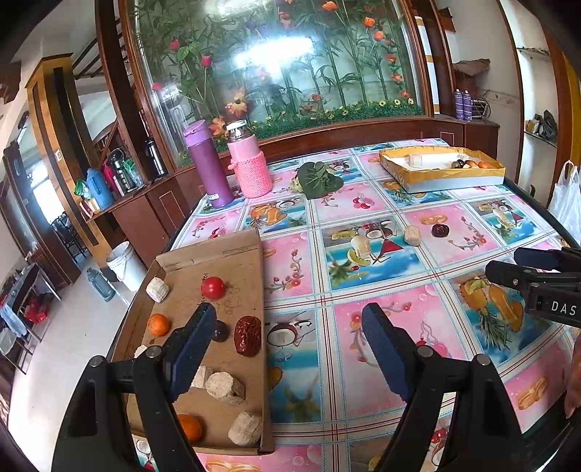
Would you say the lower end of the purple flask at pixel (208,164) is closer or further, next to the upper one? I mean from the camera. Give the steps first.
Ends: lower (226,206); upper (191,123)
Axis, upper to lower (right, down, forward): (0.26, 0.79, 0.56)
Result: Further
